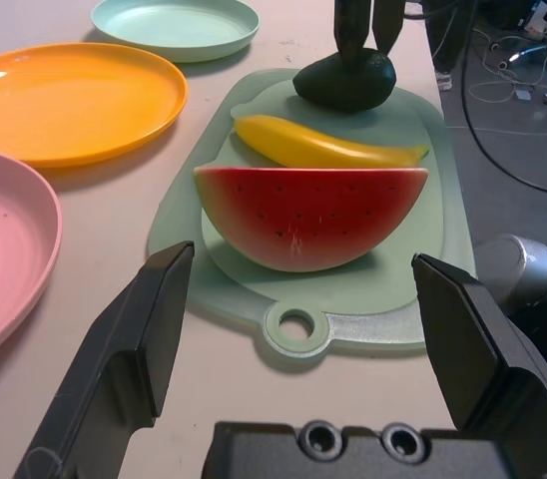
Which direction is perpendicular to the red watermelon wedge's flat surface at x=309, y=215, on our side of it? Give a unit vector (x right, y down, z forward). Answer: x=0.18, y=0.42, z=-0.89
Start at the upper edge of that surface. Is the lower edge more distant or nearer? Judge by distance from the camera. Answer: More distant
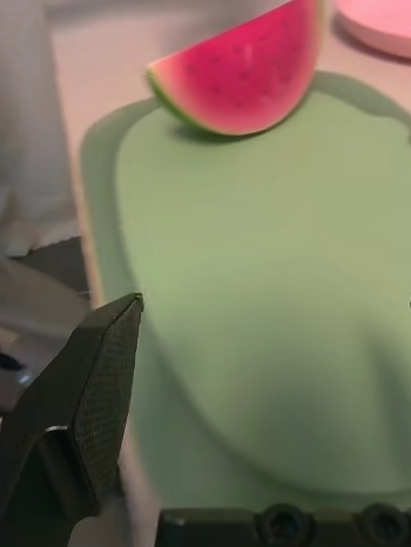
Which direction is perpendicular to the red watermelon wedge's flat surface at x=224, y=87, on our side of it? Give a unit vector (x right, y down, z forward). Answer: x=0.44, y=0.38, z=-0.82
